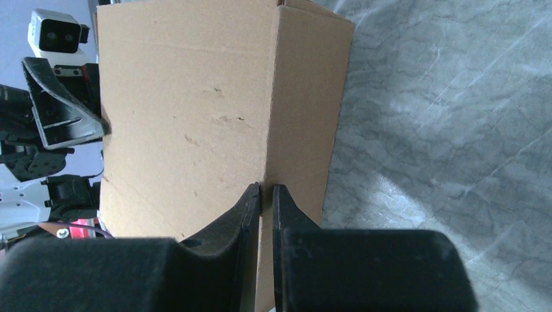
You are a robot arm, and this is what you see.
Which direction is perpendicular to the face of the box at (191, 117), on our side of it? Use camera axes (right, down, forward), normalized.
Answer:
x=-0.68, y=0.13, z=-0.72
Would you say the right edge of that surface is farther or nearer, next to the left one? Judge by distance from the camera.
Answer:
Nearer.
